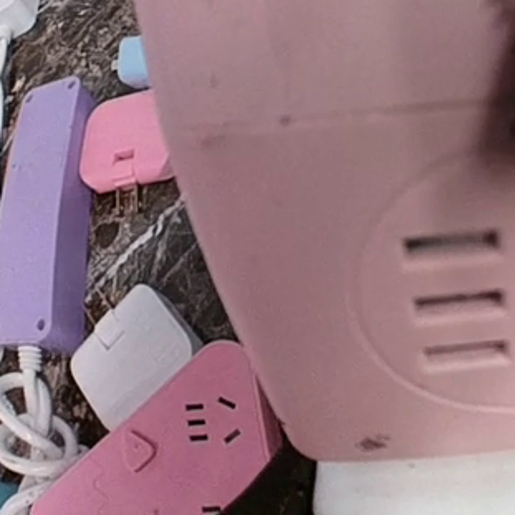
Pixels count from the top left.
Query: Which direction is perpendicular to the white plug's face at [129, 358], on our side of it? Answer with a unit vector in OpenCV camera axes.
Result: (-0.38, -0.35, -0.85)
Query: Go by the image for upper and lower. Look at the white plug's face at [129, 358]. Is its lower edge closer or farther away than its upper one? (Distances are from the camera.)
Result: closer
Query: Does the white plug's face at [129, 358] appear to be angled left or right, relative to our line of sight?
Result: left
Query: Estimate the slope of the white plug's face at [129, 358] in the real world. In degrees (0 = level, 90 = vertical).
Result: 1°
